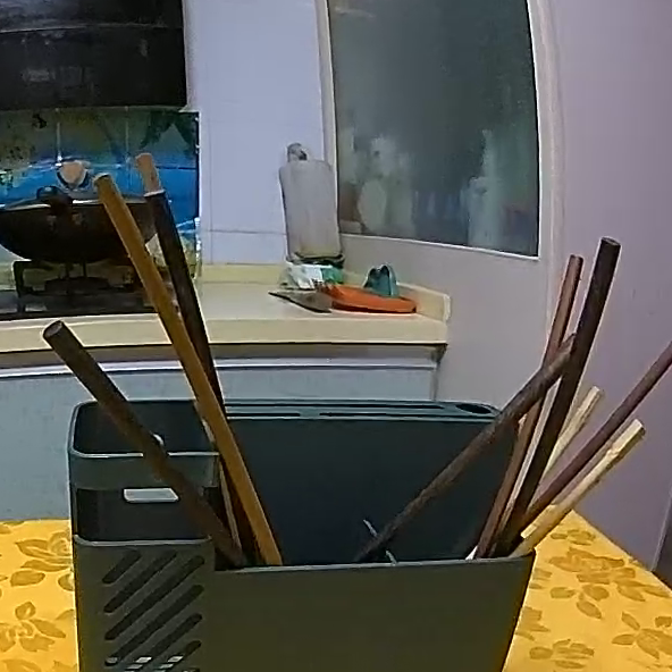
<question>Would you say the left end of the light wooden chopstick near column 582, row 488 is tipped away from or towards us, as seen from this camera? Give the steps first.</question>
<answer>Ends: left column 518, row 549; right column 642, row 424
Axis, right to left (right, down, forward): (-0.61, 0.76, 0.24)
Result: away from us</answer>
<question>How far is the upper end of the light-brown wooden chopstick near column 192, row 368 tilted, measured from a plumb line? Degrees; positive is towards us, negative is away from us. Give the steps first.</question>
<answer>Ends: upper column 100, row 176; lower column 275, row 566
Axis, lower to upper (right, down, forward): (-0.31, -0.90, -0.30)
Up: (0.06, -0.99, -0.16)
Result: 6</answer>
